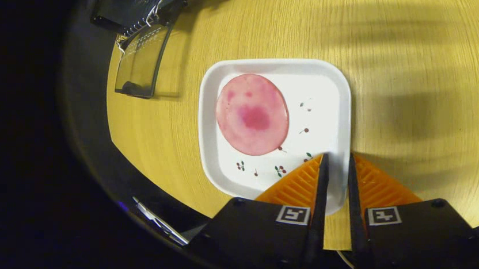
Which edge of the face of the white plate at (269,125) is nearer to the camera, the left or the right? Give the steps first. Normal (right, down, forward): (-0.60, 0.15, -0.79)
Result: Right
